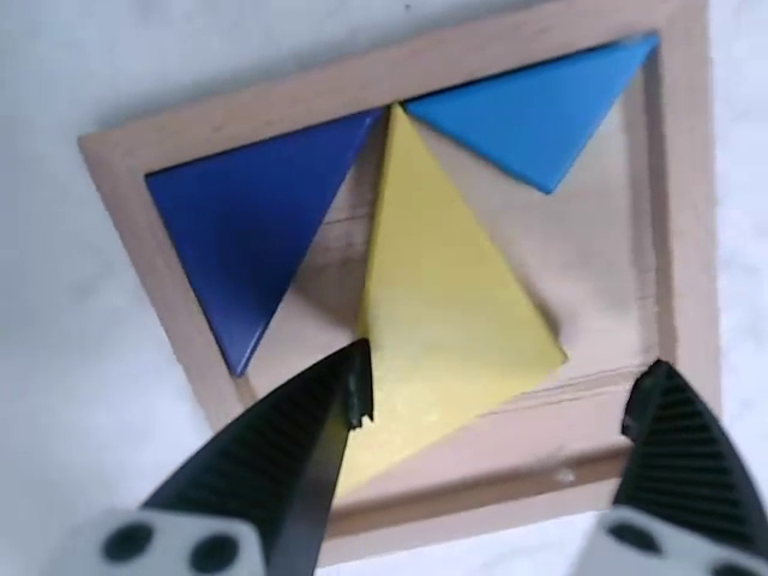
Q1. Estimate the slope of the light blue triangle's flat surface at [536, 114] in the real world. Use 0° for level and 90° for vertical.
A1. 3 degrees

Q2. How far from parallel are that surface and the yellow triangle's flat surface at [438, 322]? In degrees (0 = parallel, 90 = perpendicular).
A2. 4 degrees

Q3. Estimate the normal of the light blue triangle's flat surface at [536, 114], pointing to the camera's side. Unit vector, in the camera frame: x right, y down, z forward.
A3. x=-0.04, y=0.33, z=-0.94

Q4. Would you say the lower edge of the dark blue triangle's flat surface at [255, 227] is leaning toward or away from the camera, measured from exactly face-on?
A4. Away

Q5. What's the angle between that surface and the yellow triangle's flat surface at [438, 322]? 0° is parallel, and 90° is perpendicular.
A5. 1 degree

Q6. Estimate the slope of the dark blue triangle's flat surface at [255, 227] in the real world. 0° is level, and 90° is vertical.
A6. 1 degree

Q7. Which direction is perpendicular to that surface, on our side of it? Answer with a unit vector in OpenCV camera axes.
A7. x=0.01, y=0.36, z=-0.93

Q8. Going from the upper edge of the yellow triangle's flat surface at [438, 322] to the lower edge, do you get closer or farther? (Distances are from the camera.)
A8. Farther

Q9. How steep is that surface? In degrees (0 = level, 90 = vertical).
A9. 2 degrees

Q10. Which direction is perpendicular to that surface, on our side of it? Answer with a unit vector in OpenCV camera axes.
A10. x=0.01, y=0.38, z=-0.93

